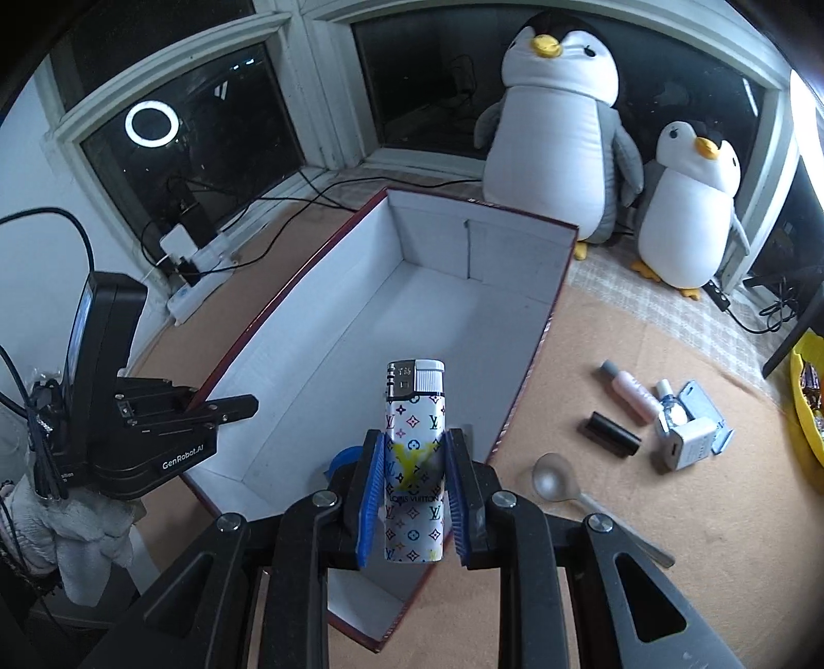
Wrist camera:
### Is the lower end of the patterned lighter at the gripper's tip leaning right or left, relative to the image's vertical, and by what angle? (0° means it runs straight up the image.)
Right by 1°

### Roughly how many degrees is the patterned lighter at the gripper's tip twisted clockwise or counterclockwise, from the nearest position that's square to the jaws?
Counterclockwise by 1°

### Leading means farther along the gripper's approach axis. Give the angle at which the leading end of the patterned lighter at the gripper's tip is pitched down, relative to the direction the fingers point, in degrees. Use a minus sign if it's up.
-62

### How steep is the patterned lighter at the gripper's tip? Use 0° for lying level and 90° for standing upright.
19°

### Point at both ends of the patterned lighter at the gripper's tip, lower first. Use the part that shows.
[417, 562] and [414, 359]

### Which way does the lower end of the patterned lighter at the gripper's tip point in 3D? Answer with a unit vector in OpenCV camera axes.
x=0.01, y=0.95, z=-0.30

